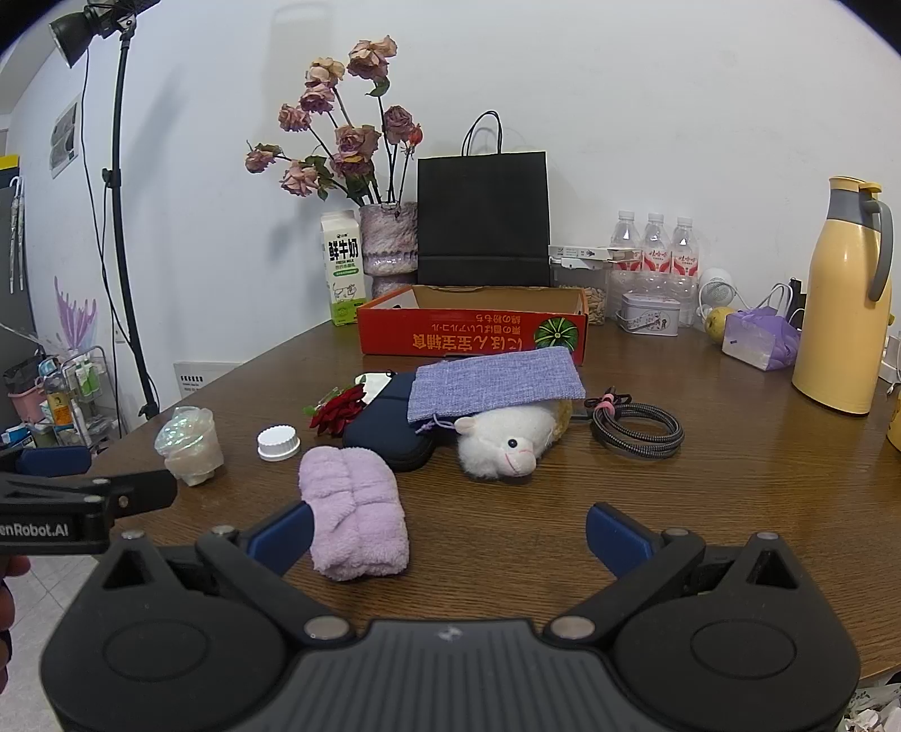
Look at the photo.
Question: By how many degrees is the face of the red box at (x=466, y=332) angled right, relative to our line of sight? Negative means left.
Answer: -14

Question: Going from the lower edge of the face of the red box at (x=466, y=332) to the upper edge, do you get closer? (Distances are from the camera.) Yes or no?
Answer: Yes.

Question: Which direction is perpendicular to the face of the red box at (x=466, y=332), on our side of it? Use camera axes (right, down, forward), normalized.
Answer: [-0.27, 0.37, -0.89]

